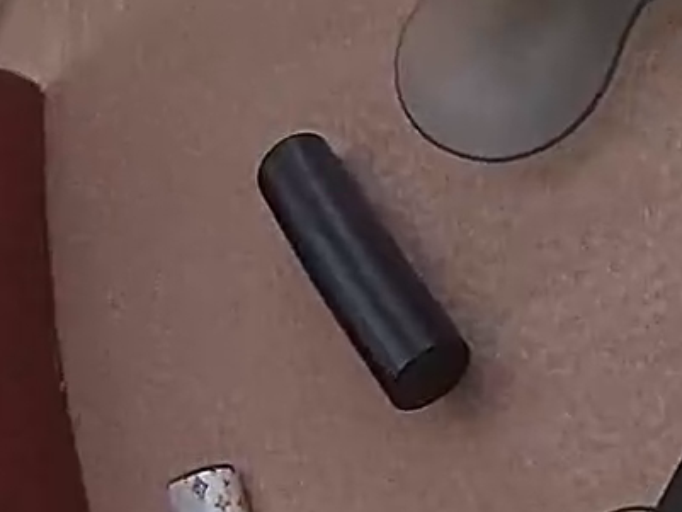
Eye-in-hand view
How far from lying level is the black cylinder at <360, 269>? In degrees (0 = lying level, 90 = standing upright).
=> 0 degrees
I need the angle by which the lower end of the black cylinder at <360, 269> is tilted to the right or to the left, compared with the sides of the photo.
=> 31 degrees right
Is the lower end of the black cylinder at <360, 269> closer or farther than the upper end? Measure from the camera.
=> closer
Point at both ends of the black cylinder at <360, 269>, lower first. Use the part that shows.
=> <443, 397> and <285, 137>
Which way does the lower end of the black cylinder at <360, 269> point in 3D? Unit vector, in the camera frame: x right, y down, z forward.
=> x=0.45, y=0.71, z=-0.54
